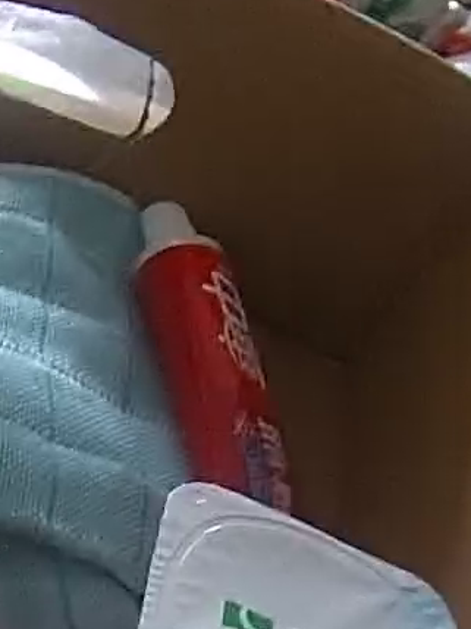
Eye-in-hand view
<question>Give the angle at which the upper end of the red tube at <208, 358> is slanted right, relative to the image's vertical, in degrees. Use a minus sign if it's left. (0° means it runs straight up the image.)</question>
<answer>-17</answer>
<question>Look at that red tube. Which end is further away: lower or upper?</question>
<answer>Upper</answer>
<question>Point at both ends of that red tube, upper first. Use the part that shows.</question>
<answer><157, 202> and <255, 516></answer>
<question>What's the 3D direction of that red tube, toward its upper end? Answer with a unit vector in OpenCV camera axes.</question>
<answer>(-0.24, -0.76, 0.61)</answer>
